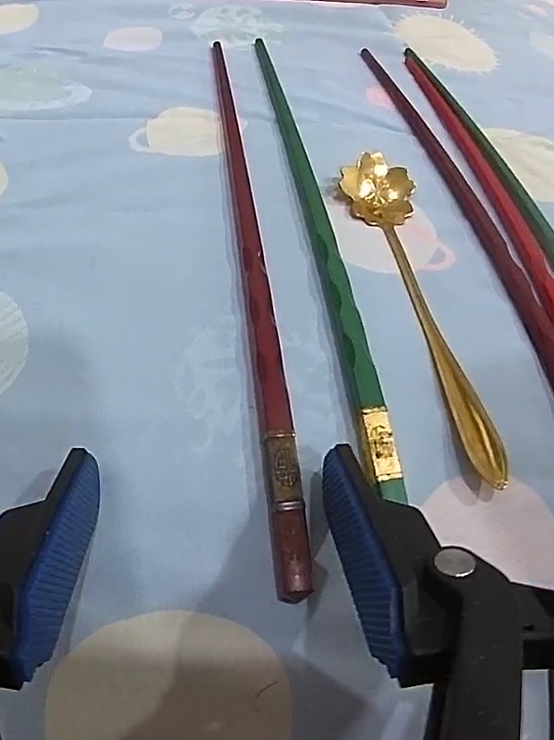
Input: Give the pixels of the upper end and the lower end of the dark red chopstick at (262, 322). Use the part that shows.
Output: (215, 43) and (299, 601)
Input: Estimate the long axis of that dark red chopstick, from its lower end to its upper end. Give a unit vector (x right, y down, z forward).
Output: [-0.13, -0.86, 0.49]
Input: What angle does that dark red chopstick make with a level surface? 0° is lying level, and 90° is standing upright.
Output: 0 degrees.
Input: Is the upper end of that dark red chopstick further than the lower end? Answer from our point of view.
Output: Yes.
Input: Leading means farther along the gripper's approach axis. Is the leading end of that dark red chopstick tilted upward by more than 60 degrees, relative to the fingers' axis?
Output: No.
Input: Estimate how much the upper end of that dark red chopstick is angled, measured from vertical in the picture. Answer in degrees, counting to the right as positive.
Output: -9
